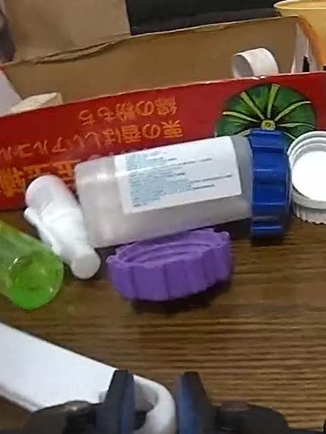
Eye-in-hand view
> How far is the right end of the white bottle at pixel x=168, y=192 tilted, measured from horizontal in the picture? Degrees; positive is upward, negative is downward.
10
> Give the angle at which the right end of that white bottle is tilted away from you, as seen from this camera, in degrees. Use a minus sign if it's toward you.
1
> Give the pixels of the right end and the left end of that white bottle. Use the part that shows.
x=257, y=177 and x=80, y=208
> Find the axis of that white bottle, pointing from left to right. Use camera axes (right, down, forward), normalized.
[0.98, -0.18, -0.01]
